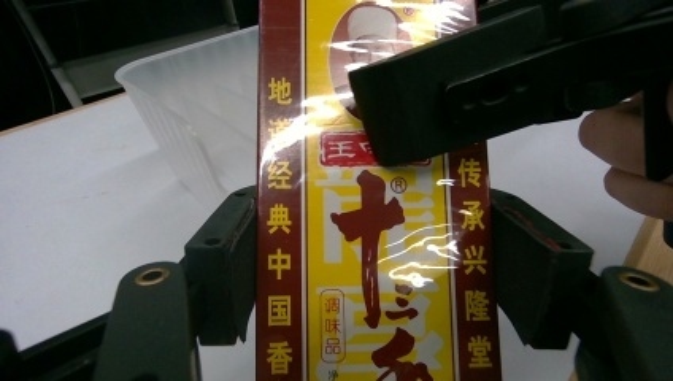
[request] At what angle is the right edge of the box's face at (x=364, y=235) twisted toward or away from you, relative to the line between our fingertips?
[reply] 2 deg away
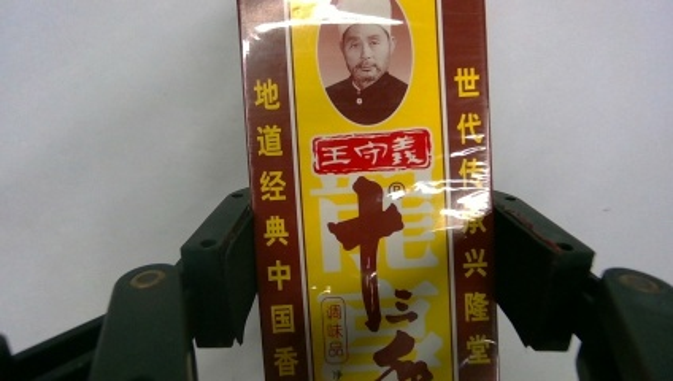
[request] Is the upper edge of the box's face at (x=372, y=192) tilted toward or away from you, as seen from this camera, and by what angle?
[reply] 3 deg toward
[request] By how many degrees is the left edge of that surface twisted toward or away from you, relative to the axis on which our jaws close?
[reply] 0 deg
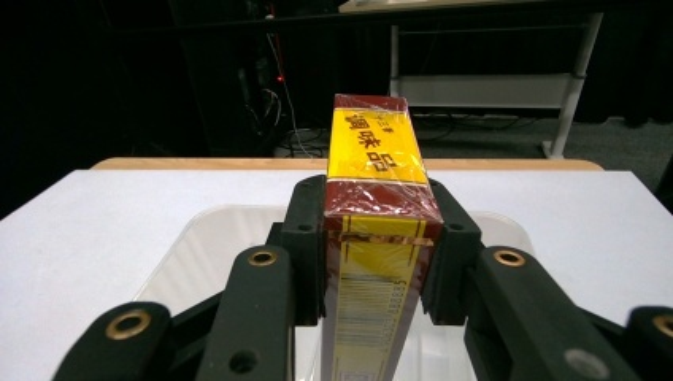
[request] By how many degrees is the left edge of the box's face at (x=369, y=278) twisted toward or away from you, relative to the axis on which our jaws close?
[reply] 1 deg away
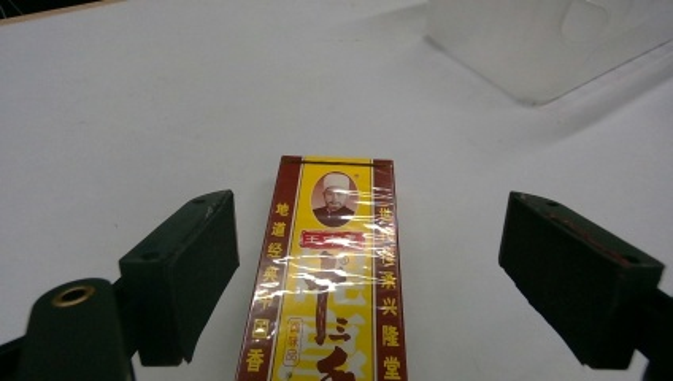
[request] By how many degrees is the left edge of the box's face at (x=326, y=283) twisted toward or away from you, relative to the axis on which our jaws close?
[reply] 3 deg toward
